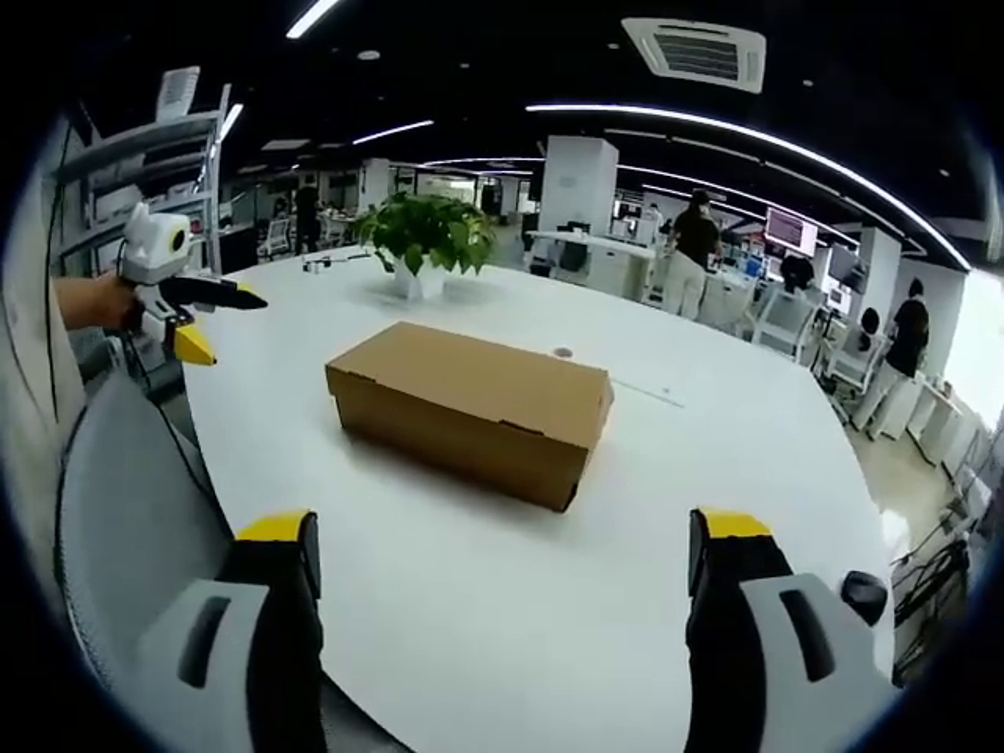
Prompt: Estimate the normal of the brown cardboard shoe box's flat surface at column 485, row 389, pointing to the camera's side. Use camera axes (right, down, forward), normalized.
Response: x=0.07, y=-0.86, z=-0.50

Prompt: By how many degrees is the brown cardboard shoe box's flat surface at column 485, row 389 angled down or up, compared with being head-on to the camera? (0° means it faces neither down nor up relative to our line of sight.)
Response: 57° up

